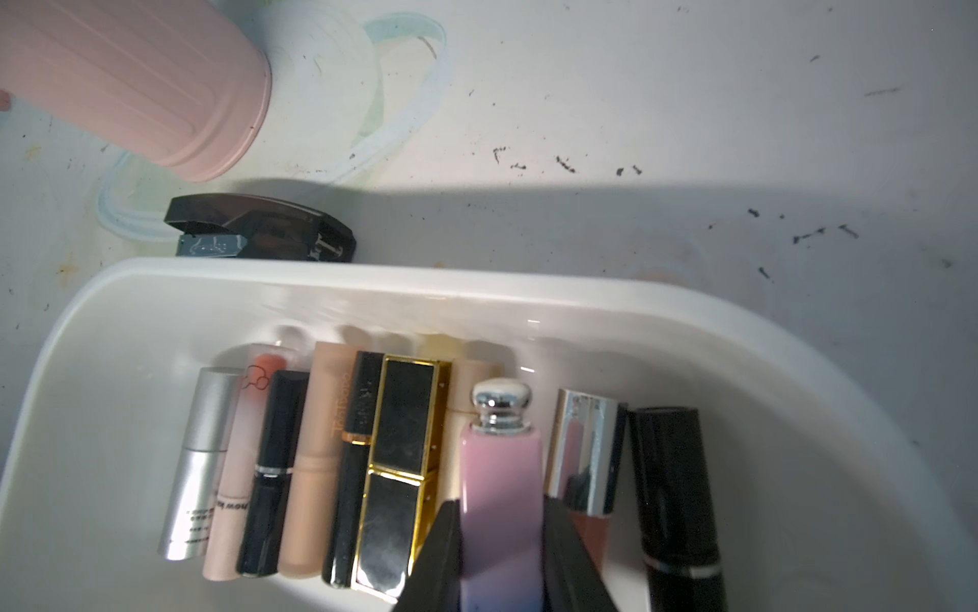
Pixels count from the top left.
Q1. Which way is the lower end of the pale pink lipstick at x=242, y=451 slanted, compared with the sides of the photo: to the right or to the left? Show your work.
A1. Ends: lower x=218, y=581; upper x=262, y=344
Result: left

